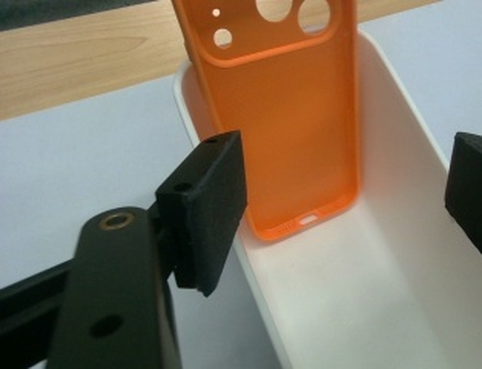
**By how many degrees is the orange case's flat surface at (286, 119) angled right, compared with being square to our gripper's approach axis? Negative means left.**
26

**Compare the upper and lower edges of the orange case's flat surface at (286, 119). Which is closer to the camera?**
Upper

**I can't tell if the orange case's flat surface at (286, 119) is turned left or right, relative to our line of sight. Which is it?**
Right

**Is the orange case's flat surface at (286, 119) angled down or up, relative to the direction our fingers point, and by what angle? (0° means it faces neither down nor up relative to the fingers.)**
Down by 22 degrees

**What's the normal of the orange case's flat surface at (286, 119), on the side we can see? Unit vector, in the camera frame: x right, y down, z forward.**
[0.22, 0.58, -0.79]

